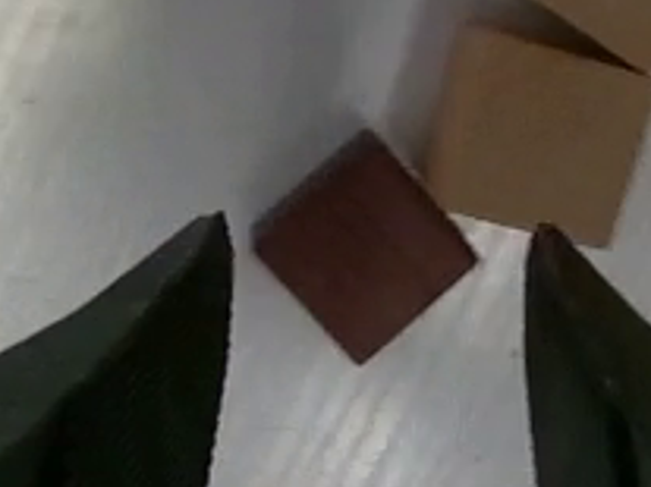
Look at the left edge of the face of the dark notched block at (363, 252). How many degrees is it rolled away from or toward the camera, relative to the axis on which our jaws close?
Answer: toward the camera by 8°
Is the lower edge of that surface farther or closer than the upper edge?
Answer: farther
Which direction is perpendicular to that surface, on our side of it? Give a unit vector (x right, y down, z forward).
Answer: [0.06, 0.24, -0.97]
